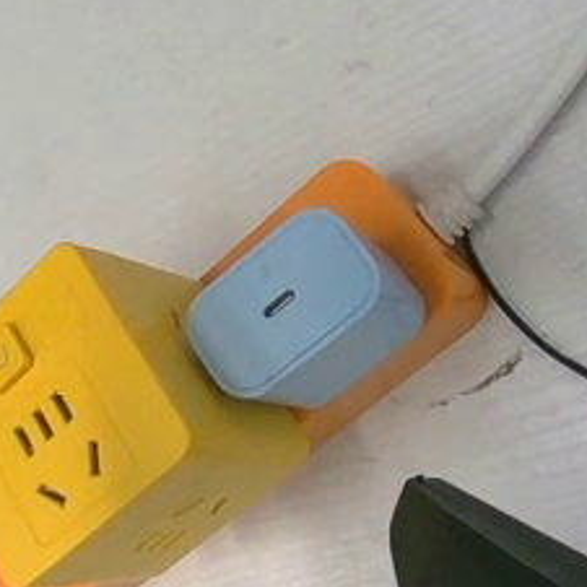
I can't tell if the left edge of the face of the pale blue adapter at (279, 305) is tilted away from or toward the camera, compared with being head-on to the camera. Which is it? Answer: away from the camera
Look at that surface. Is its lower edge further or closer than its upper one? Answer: closer
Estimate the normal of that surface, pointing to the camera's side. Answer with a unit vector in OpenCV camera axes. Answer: x=-0.32, y=-0.15, z=-0.94
